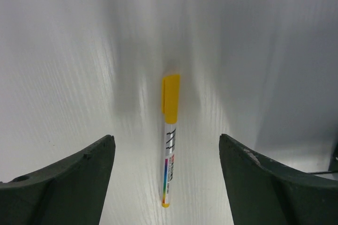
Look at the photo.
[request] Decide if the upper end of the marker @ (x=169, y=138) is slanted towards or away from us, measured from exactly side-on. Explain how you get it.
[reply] Ends: upper (x=172, y=74); lower (x=166, y=207)
Axis, lower to upper (right, down, forward): (0.04, -0.90, -0.43)
Result: towards
